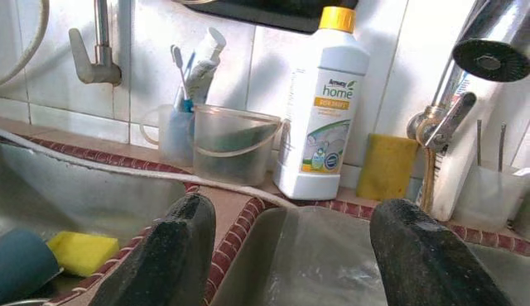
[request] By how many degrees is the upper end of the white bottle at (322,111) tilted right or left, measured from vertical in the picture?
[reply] 14 degrees right
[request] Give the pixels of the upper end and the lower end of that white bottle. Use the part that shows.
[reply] (347,8) and (299,200)
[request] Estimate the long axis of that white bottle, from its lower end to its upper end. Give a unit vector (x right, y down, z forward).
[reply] x=0.19, y=-0.95, z=-0.23
